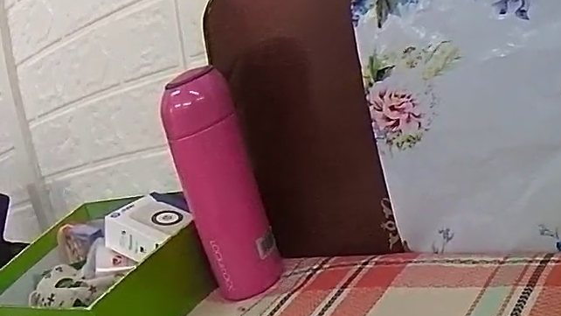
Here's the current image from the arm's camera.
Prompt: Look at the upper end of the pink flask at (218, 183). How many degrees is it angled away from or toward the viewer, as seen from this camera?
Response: 16° toward.

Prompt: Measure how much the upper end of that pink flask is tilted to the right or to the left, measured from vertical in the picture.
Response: 16° left.

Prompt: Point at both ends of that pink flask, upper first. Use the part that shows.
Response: (189, 69) and (256, 295)

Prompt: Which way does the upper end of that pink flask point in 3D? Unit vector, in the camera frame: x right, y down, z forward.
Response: (-0.28, -0.92, -0.27)

